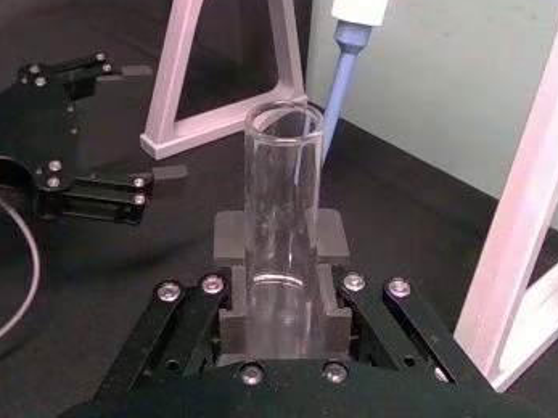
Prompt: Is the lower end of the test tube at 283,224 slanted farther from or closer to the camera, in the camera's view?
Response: farther from the camera

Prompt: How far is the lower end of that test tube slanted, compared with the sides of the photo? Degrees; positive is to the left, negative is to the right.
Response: 1

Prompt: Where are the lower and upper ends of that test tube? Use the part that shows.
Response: 281,359 and 284,102

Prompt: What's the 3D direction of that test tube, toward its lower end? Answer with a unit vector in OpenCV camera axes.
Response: [-0.02, 0.89, 0.46]

